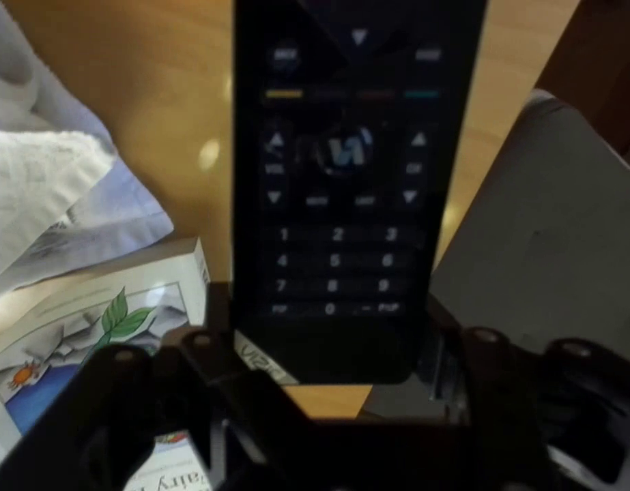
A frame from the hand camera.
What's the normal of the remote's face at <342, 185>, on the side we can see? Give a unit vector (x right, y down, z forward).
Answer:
[0.17, 0.41, -0.90]
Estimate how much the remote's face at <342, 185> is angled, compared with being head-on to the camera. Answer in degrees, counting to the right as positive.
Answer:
13
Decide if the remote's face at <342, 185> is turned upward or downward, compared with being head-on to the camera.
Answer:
down
